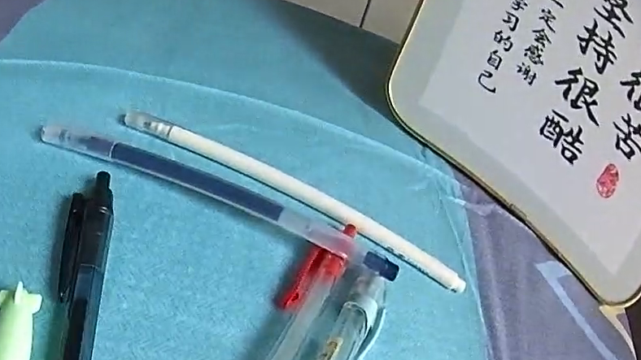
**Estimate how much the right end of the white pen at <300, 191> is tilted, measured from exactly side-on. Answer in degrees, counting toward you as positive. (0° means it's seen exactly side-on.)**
-1

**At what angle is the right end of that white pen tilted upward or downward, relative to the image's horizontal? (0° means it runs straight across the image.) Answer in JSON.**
{"direction": "down", "degrees": 27}

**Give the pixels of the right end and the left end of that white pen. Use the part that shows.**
<463, 290> and <123, 117>

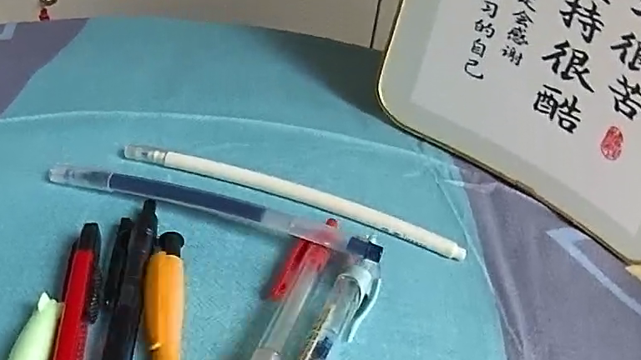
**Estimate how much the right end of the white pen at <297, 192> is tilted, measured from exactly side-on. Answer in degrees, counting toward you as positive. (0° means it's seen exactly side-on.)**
6

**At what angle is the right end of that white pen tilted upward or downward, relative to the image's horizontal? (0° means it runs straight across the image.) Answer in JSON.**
{"direction": "down", "degrees": 17}

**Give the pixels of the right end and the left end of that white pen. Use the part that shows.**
<464, 257> and <122, 150>

